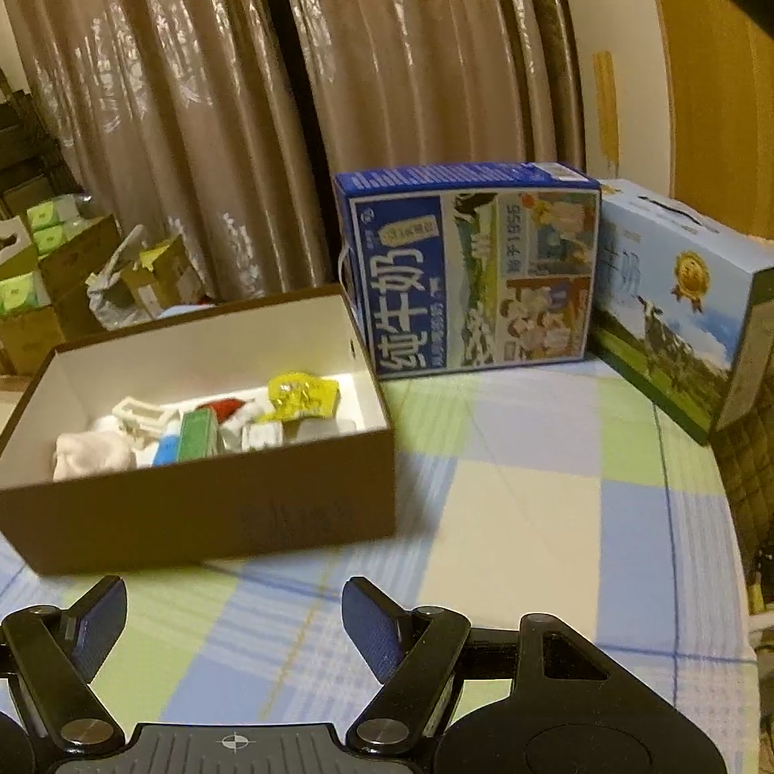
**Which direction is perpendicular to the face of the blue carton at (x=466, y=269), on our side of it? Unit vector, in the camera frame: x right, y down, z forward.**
(0.15, 0.58, -0.80)

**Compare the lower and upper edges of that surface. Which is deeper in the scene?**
Lower

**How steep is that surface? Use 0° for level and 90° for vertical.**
89 degrees

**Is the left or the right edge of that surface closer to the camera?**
Left

